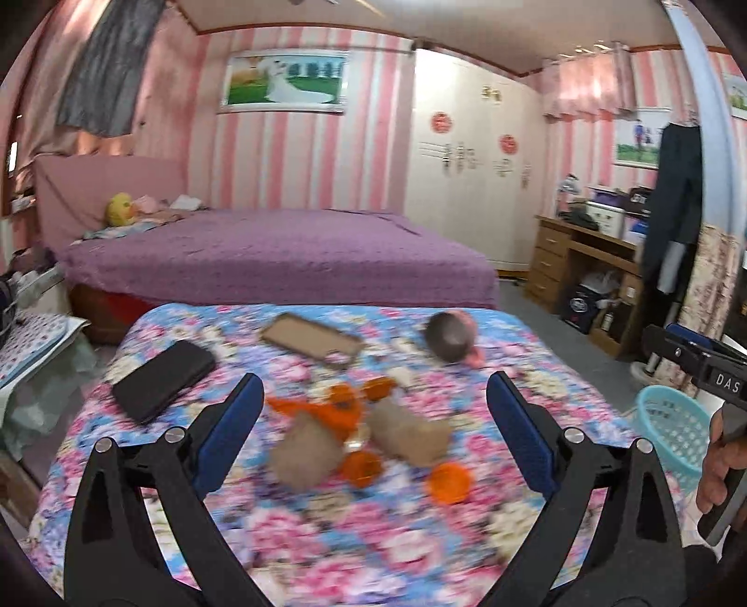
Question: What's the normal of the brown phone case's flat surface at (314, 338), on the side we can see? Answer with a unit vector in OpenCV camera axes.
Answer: x=0.10, y=-0.85, z=-0.52

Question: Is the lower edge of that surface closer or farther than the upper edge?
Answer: closer

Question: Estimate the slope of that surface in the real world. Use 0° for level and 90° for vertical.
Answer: 8 deg

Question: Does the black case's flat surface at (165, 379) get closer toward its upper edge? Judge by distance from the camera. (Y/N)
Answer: N

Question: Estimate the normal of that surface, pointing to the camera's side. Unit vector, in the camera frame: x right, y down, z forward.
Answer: x=0.18, y=-0.89, z=-0.43

